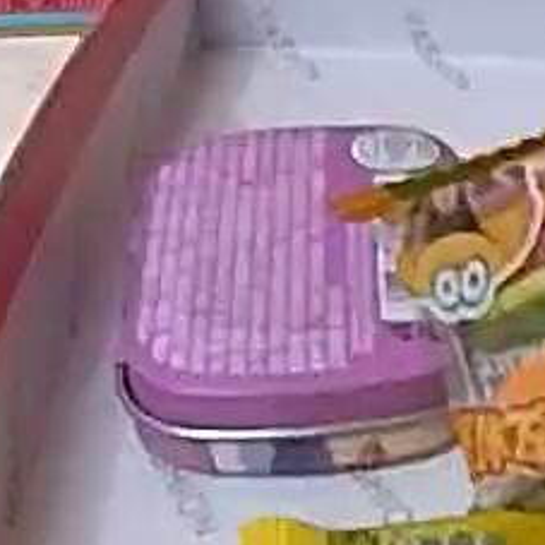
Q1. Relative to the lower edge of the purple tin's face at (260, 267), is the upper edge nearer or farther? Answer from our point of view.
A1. Farther

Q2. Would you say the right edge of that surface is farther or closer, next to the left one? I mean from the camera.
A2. Closer

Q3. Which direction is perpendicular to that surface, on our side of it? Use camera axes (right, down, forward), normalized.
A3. x=-0.09, y=-0.76, z=-0.65

